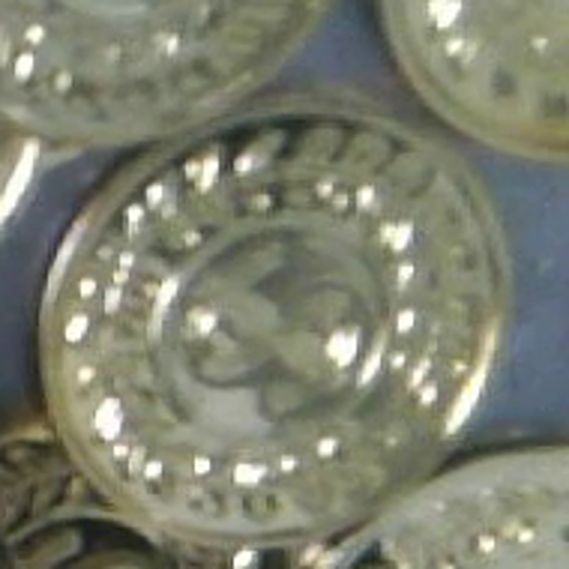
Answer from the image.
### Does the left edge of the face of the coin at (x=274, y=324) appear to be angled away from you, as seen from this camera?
Nope.

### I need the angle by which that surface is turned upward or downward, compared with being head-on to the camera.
Down by 11 degrees.

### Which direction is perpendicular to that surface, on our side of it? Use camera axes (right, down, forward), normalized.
x=0.35, y=0.16, z=-0.92

